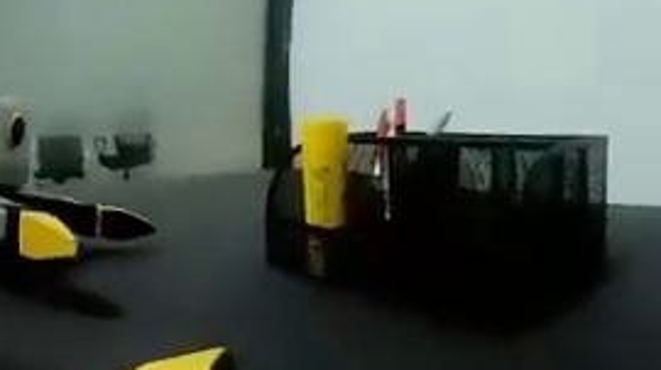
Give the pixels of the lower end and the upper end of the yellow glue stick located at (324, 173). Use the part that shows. (324, 229) and (325, 118)
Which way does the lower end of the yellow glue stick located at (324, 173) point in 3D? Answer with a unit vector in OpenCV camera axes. x=-0.01, y=1.00, z=0.06
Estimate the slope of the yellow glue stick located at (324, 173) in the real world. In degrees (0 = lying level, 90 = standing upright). 85 degrees
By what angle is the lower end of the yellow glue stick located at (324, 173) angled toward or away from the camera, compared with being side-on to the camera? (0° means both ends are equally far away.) 2 degrees away
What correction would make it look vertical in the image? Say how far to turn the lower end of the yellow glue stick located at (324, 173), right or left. Turn it 1 degree right
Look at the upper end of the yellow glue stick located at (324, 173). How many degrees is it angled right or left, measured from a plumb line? 2 degrees right
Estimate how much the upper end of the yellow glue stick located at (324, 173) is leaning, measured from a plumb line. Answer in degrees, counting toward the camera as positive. -4
